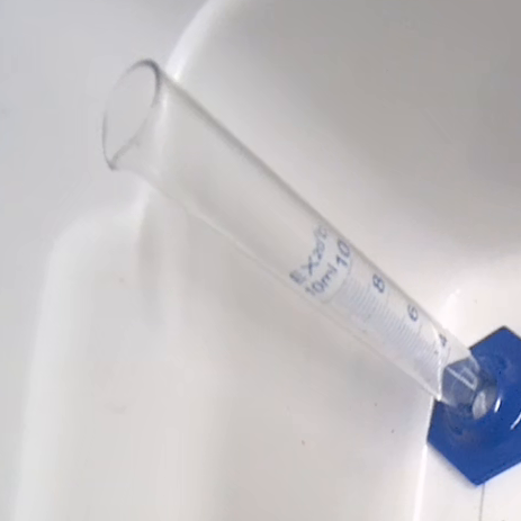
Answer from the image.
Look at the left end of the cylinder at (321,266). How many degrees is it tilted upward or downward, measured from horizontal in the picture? up by 39 degrees
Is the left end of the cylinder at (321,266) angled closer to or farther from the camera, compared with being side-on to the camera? closer
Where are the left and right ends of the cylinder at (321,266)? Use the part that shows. (111,94) and (493,407)
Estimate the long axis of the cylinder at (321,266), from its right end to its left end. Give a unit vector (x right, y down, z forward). [-0.67, -0.42, -0.61]
